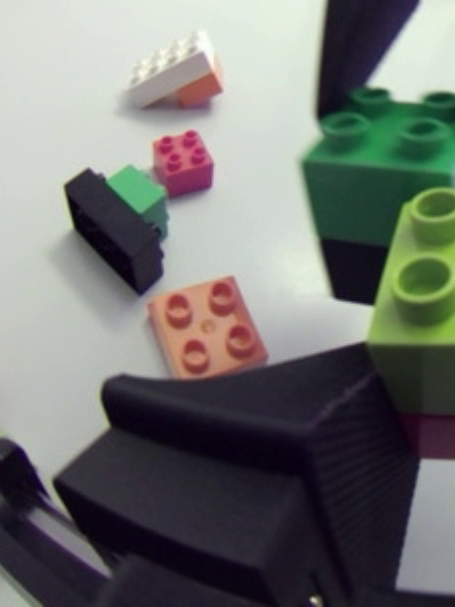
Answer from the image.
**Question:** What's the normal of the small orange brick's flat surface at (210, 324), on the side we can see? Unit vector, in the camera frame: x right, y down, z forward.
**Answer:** [0.09, -0.47, -0.88]

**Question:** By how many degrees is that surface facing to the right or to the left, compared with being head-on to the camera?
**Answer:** Right by 3 degrees

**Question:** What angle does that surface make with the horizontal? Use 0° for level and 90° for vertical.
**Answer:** 5 degrees

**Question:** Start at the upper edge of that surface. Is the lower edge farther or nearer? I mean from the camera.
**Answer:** Nearer

